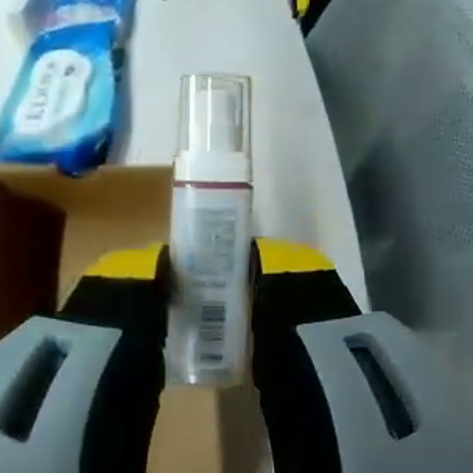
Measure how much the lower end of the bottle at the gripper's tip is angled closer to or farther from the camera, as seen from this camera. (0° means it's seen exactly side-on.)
1 degree closer
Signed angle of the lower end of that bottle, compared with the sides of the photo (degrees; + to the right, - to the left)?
-1
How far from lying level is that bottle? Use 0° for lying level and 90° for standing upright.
13 degrees
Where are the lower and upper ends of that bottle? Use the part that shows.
(x=206, y=386) and (x=214, y=73)
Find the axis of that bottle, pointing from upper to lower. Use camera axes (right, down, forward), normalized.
x=-0.01, y=1.00, z=0.00
